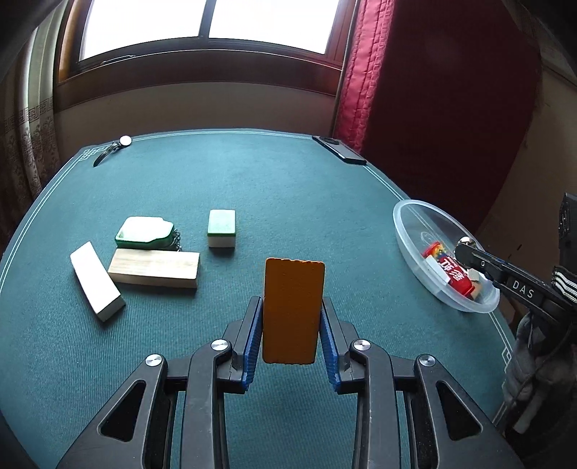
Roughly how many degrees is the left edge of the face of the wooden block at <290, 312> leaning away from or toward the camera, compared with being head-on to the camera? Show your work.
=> Normal (right, down, forward): [0.01, -0.03, -1.00]
Result: toward the camera by 1 degree
